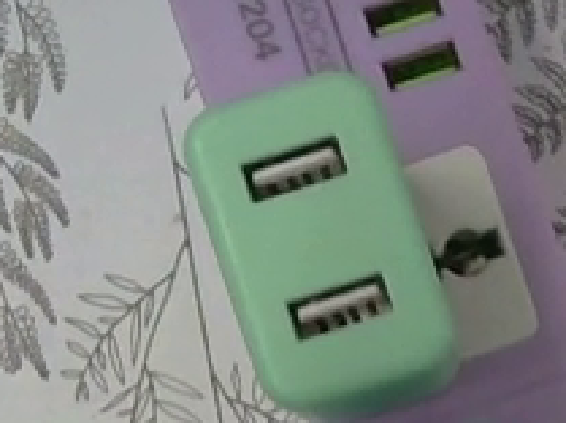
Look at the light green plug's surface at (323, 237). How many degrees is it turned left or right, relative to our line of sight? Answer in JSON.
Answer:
{"direction": "left", "degrees": 7}
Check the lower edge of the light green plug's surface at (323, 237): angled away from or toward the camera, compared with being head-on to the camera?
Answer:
toward
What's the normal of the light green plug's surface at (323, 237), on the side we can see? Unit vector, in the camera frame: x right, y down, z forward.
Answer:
x=-0.16, y=-0.23, z=-0.96
